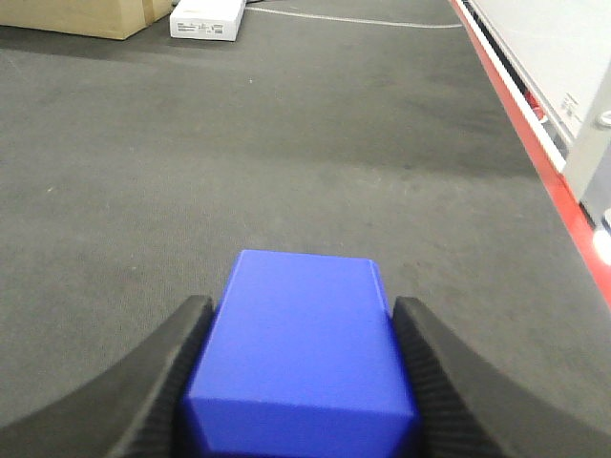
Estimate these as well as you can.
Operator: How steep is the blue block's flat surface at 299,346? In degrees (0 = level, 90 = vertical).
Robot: 16°
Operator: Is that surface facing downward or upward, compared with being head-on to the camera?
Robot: up
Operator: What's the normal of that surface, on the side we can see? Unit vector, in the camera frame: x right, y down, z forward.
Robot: x=0.08, y=-0.92, z=-0.39
